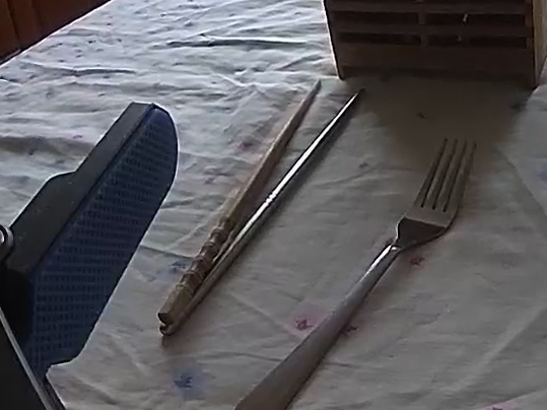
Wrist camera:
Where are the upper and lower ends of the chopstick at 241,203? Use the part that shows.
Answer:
319,79 and 164,325
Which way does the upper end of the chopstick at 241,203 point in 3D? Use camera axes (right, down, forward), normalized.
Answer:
(0.33, -0.60, 0.73)
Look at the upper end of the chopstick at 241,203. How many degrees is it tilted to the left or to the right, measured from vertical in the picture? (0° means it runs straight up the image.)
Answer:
32° right
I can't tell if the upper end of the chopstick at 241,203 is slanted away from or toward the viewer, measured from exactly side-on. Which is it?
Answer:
Away
